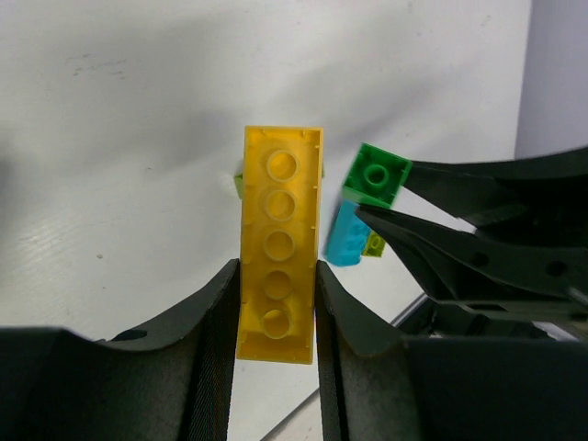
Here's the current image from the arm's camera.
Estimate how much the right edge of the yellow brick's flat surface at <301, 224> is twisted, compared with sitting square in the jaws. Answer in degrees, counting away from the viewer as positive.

-4

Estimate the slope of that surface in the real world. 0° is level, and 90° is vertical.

45°

